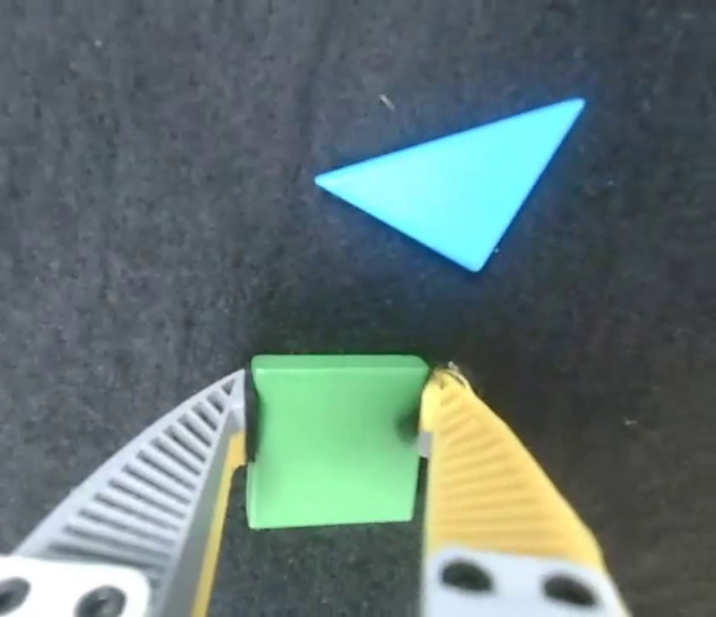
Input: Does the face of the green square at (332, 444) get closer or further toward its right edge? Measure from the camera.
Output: Further.
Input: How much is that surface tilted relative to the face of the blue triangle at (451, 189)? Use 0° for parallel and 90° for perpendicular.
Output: 6°.
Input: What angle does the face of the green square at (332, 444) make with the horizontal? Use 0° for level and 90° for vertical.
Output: 5°.
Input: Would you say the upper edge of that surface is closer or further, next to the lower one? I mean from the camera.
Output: Closer.
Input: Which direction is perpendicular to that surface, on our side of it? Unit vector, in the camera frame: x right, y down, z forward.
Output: [0.18, 0.31, -0.93]
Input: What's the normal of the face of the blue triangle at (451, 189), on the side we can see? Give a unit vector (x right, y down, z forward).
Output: [0.09, 0.28, -0.96]
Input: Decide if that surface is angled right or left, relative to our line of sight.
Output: Right.
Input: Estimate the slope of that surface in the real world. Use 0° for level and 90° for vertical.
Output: 1°.
